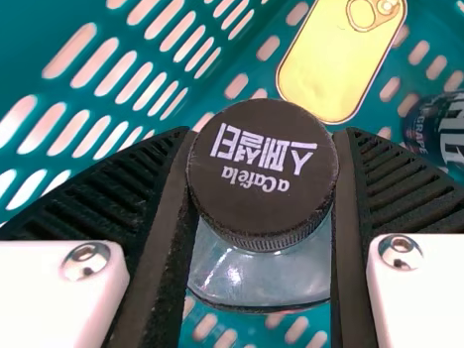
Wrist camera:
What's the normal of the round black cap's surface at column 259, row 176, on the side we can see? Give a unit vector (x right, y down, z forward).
[-0.14, -0.33, -0.93]

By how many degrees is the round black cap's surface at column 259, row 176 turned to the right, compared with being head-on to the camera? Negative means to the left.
-5

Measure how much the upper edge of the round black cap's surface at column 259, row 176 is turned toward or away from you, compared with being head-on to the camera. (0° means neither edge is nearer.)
19° away.

